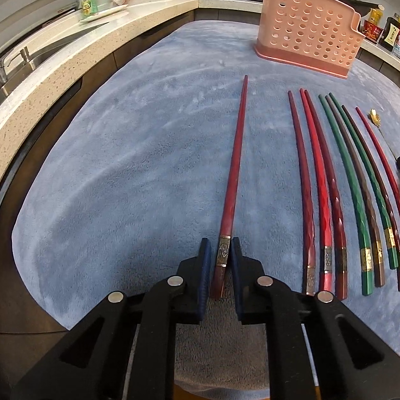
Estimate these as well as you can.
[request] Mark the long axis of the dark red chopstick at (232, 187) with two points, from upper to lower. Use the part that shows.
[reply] (246, 75) and (215, 299)
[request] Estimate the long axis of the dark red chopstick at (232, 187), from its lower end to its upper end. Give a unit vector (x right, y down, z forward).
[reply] [0.19, -0.89, 0.41]
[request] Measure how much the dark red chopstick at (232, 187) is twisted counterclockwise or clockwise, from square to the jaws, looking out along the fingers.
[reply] 12 degrees clockwise
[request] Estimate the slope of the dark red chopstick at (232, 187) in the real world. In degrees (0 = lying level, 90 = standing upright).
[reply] 0 degrees
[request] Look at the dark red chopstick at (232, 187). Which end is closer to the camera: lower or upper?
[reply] lower
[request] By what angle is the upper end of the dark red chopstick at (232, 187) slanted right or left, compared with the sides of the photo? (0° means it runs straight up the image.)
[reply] 8 degrees right
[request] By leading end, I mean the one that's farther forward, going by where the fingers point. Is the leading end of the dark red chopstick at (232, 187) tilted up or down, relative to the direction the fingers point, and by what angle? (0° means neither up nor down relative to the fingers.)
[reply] 47 degrees up
